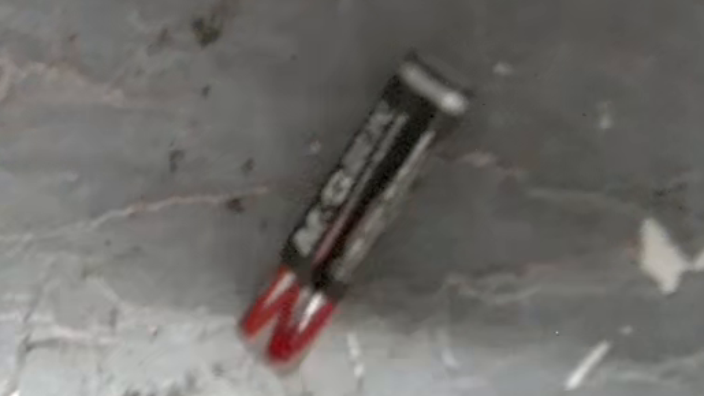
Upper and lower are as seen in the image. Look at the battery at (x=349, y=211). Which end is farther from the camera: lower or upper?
Lower.

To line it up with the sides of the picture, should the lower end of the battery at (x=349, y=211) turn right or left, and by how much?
Turn it right by 31°.

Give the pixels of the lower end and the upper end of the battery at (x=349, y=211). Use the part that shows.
(x=261, y=355) and (x=436, y=69)

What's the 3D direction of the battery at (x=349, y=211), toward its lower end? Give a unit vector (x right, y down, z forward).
x=-0.54, y=0.83, z=0.15

